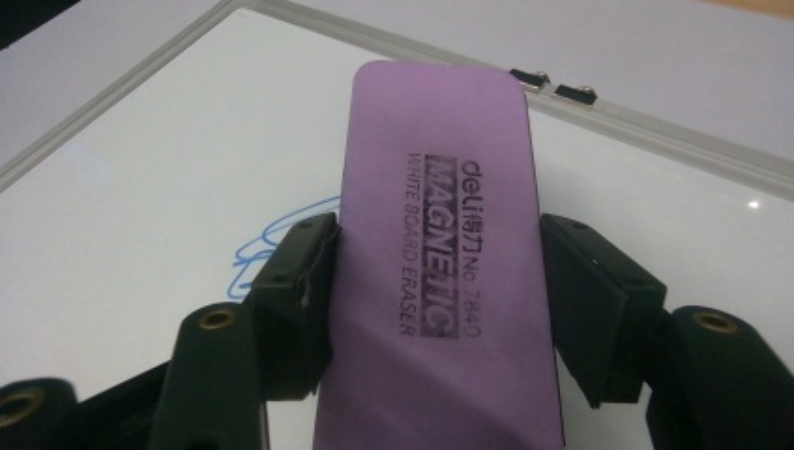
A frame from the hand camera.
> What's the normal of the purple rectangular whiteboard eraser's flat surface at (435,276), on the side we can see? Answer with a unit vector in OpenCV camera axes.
[0.02, -0.39, -0.92]
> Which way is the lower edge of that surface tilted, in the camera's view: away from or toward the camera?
toward
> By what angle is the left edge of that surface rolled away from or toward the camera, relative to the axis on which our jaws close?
0 degrees
